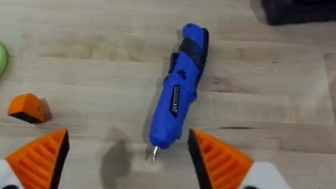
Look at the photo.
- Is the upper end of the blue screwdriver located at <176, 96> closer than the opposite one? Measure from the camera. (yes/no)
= no
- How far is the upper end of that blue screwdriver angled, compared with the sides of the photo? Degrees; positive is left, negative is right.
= -20
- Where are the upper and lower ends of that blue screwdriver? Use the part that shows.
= <202, 26> and <153, 161>
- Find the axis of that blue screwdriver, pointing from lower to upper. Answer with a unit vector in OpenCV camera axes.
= (0.32, -0.90, 0.31)
